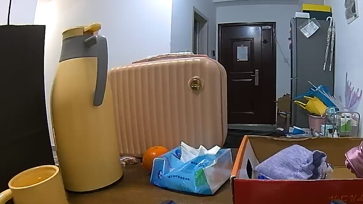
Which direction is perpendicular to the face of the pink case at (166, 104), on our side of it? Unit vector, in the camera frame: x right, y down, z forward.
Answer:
x=-0.33, y=0.09, z=-0.94
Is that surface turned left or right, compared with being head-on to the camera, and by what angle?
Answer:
23° left
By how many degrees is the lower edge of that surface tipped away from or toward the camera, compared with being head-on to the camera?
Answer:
6° away from the camera
